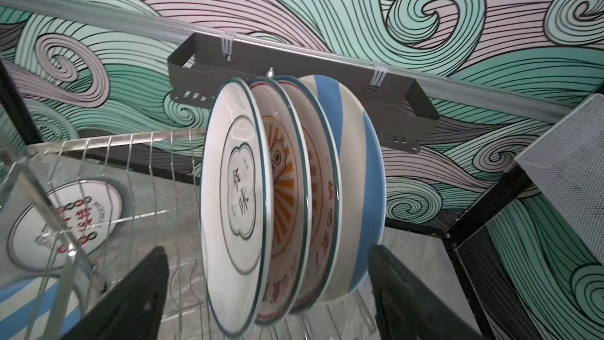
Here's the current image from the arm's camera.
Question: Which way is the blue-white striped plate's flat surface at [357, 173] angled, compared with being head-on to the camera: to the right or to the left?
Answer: left

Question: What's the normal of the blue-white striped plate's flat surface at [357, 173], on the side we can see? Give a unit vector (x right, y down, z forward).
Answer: x=-0.81, y=-0.01, z=-0.58

